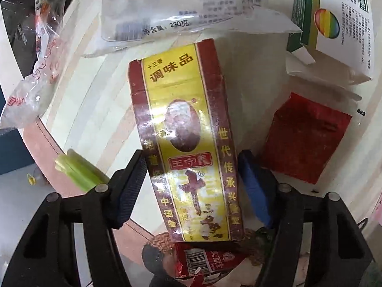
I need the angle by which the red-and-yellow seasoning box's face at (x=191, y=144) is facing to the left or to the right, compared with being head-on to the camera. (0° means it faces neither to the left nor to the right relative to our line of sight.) to the left by 14 deg
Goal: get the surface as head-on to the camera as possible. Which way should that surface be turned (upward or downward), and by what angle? turn it upward by 17 deg
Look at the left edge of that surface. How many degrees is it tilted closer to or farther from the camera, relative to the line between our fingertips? farther from the camera by 13 deg
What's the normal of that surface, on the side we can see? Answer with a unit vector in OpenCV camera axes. [-0.23, 0.28, -0.93]
